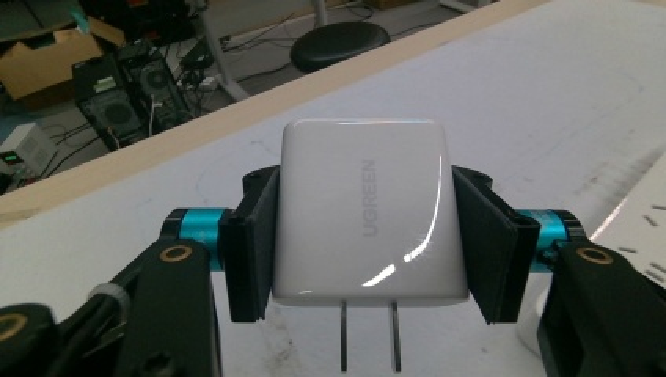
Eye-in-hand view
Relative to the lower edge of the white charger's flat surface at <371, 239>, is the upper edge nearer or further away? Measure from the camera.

Further away.

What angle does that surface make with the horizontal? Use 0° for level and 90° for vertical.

23°.

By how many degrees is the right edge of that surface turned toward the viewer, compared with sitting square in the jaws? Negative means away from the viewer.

0

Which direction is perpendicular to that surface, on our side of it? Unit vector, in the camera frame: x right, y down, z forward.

x=0.00, y=-0.39, z=-0.92

